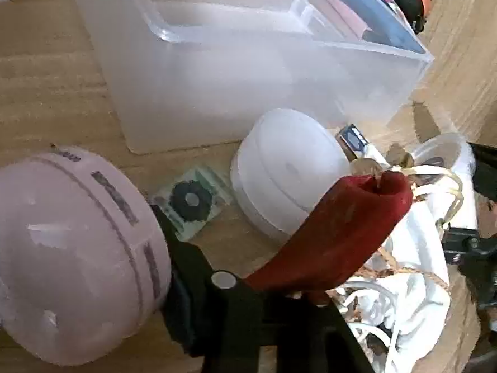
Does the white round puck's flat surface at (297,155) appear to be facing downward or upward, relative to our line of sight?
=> Upward
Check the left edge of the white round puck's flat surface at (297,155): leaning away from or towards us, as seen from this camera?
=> Towards us
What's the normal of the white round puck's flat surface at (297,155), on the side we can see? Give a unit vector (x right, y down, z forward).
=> x=0.48, y=-0.49, z=-0.73
